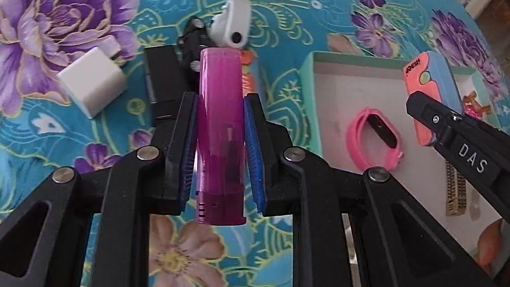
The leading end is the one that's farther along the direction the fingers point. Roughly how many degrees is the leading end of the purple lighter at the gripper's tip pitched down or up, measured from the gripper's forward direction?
44 deg up
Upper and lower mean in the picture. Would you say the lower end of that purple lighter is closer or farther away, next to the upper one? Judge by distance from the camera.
Closer
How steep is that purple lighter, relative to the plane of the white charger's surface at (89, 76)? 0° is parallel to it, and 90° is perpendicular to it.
13 deg
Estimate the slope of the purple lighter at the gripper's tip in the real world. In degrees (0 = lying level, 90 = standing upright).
11 deg
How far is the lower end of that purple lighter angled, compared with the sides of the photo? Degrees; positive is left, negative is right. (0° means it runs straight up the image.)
1
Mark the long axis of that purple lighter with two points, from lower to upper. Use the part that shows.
(218, 225) and (220, 47)
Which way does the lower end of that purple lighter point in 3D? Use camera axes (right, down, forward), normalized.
(0.03, 0.99, -0.11)
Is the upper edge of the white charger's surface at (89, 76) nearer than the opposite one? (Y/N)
N
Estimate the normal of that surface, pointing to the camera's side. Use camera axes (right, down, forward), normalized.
(0.27, -0.34, -0.90)
